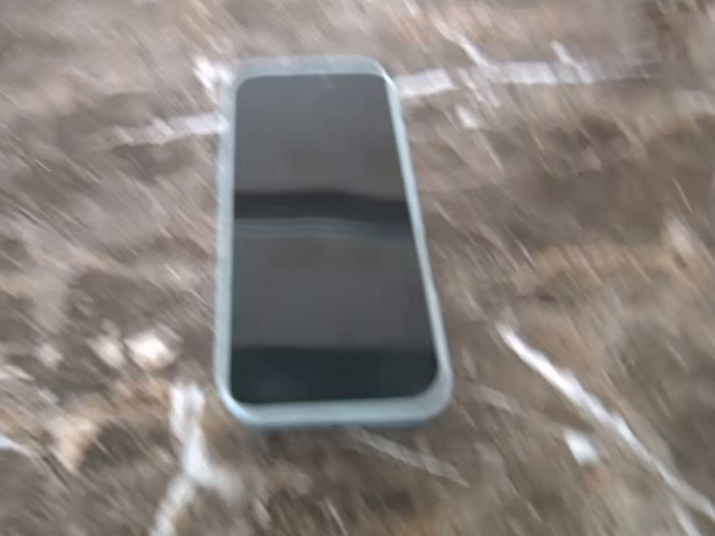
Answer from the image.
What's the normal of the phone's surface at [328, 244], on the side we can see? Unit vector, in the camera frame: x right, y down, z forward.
x=0.15, y=-0.55, z=-0.82
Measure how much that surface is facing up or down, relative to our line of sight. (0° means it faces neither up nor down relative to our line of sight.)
up by 36°
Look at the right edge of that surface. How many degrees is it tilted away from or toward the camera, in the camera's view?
away by 7°
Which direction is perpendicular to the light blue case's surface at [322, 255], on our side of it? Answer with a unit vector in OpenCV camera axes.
x=0.15, y=-0.55, z=-0.82
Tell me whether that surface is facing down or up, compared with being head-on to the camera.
up
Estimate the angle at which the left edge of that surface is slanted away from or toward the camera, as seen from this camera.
toward by 6°
